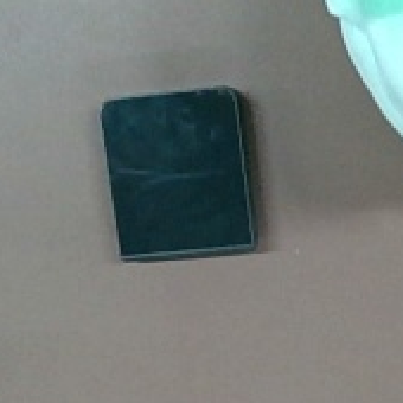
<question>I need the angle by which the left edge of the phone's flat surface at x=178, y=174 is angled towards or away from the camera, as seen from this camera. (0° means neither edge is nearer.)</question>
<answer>Away by 13 degrees.</answer>
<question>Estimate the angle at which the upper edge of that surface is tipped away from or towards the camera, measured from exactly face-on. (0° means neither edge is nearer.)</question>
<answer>Towards by 3 degrees.</answer>
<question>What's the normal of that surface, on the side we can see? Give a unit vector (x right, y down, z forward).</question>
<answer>[-0.21, 0.08, -0.97]</answer>
